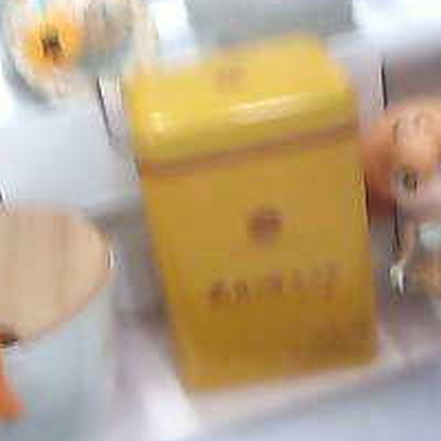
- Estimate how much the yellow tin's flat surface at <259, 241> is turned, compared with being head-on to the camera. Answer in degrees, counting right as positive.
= 13
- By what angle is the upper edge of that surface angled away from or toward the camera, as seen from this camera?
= 31 deg toward the camera
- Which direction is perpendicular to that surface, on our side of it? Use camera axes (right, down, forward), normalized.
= x=0.17, y=0.49, z=-0.86
